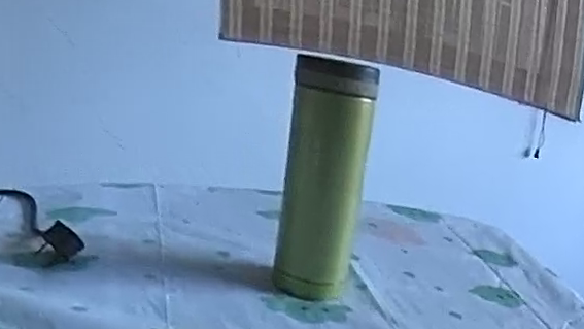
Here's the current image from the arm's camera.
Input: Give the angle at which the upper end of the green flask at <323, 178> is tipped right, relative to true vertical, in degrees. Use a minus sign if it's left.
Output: -2
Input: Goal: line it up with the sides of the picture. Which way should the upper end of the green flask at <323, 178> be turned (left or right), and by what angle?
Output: turn it 6° left
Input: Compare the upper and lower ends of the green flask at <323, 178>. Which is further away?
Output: lower
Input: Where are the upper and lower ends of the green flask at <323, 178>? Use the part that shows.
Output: <334, 57> and <307, 300>
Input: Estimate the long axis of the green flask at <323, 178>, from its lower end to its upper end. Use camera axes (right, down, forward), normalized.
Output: x=0.11, y=-0.97, z=-0.20
